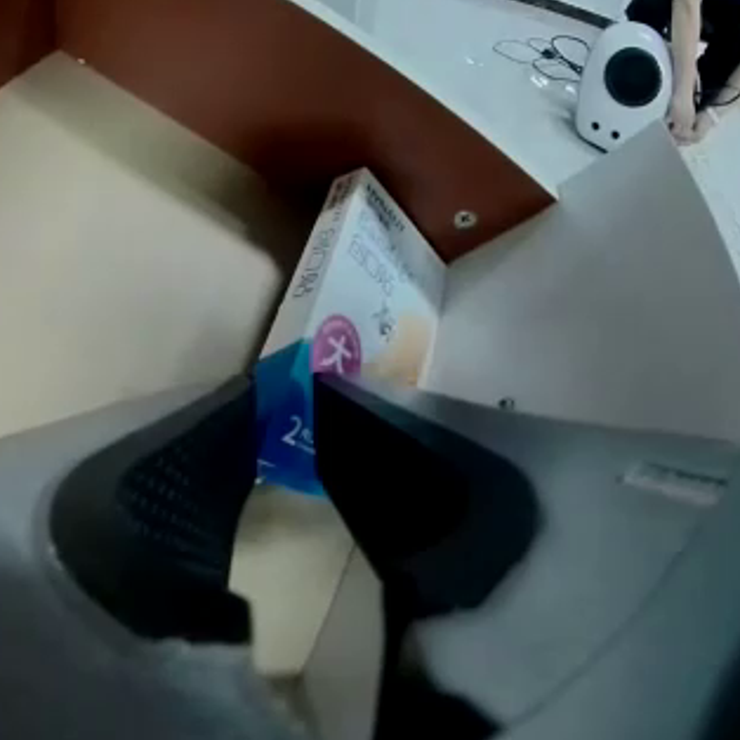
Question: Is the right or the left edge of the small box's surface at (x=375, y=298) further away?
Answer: right

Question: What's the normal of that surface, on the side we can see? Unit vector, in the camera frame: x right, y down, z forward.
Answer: [0.80, 0.03, -0.60]

